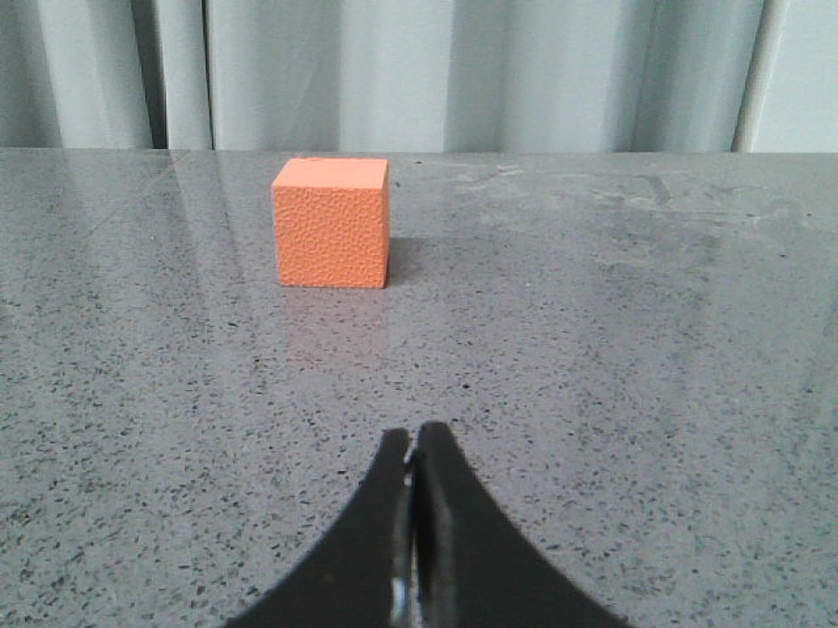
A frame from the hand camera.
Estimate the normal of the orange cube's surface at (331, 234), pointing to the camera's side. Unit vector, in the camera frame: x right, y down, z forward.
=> x=-0.01, y=0.49, z=-0.87
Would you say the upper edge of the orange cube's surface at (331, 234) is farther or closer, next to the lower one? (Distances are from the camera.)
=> Closer
